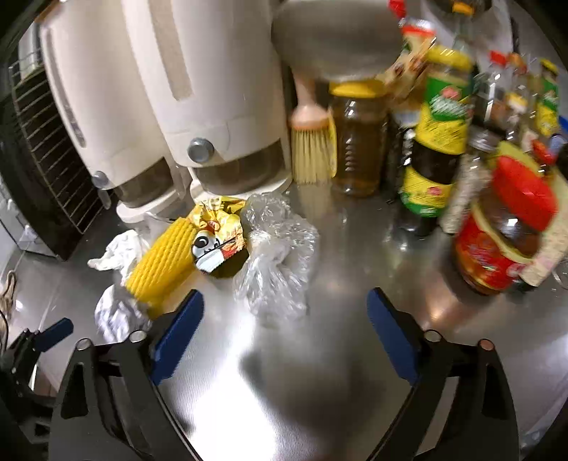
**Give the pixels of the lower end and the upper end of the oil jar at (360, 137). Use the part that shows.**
(356, 197) and (360, 78)

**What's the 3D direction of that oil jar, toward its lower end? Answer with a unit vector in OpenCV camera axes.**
(0.12, 0.73, 0.67)

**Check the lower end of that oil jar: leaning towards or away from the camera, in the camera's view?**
away

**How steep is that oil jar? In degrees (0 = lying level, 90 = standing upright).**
85 degrees

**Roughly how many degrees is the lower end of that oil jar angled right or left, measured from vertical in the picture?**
left by 2 degrees

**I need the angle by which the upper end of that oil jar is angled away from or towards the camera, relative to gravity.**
away by 4 degrees

